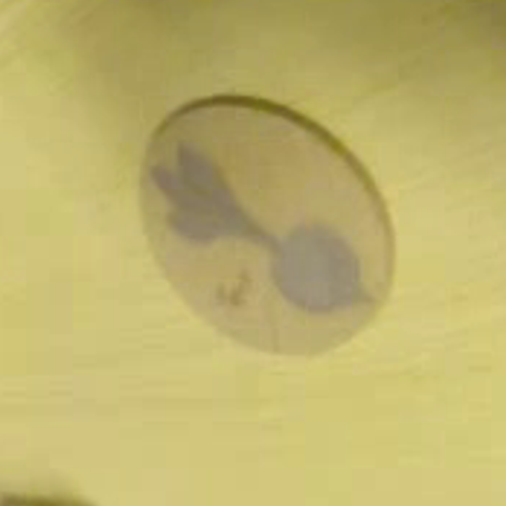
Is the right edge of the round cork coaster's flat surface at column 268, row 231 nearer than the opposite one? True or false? True
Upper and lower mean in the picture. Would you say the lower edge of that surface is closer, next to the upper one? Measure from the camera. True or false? False
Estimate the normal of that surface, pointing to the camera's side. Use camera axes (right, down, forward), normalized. x=-0.49, y=0.45, z=-0.74
